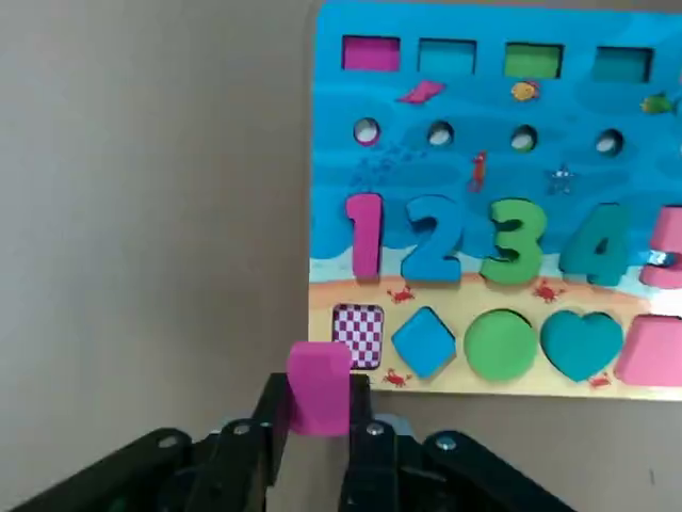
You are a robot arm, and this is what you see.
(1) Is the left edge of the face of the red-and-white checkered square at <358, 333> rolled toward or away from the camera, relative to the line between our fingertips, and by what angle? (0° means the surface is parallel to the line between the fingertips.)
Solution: 0 degrees
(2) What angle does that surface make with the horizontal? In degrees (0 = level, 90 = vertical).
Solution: 1 degree
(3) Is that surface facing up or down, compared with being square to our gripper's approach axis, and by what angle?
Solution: 3 degrees down
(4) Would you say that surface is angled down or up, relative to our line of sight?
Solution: down
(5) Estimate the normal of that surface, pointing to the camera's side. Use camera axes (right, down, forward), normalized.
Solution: [-0.03, 0.17, -0.99]
